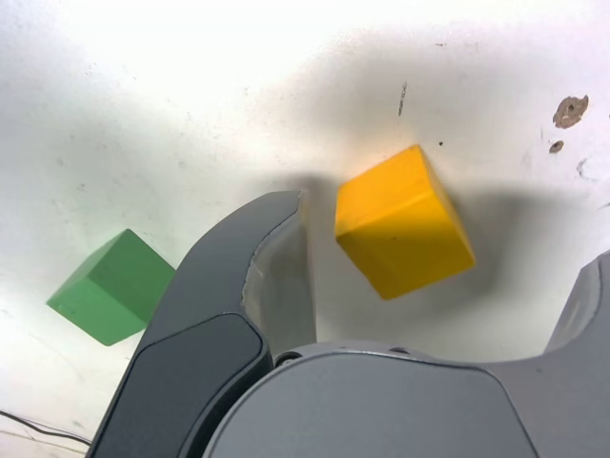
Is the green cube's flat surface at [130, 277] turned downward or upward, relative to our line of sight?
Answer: Upward.
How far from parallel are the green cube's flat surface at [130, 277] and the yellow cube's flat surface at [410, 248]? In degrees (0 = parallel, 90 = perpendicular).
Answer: 89 degrees.
